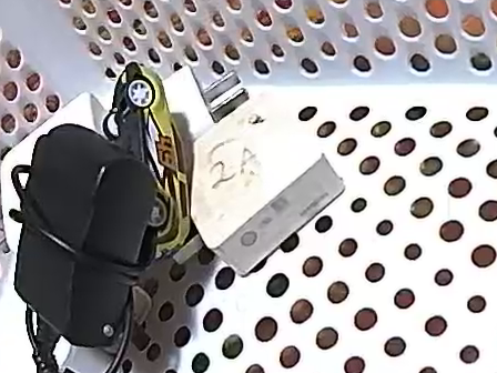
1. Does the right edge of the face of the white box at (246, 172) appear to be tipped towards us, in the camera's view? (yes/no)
Yes
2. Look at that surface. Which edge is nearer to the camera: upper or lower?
Lower
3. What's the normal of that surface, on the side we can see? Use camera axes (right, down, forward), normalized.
(-0.46, -0.52, -0.72)
